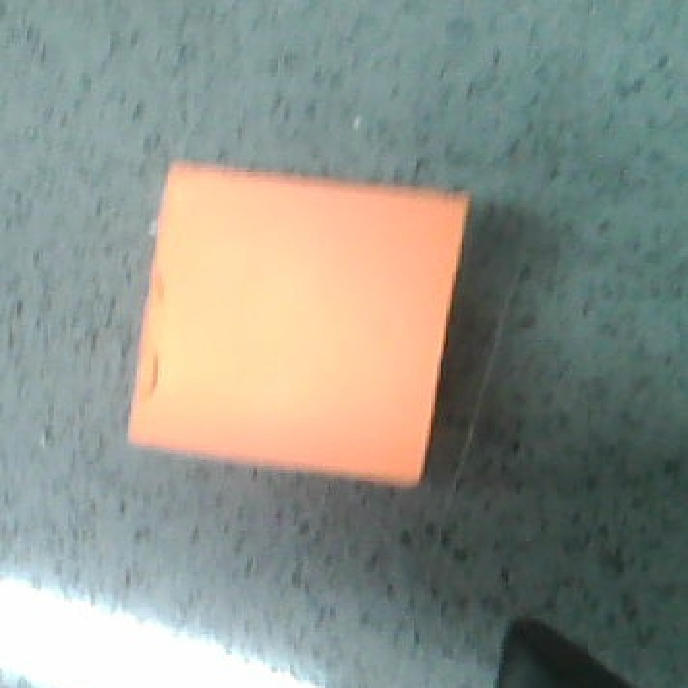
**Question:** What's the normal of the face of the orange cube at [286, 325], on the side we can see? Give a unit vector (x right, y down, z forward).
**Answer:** x=0.00, y=-0.15, z=-0.99

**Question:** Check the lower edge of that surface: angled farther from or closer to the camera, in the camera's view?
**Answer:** Closer

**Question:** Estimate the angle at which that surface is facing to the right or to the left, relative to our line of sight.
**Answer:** Left by 3°

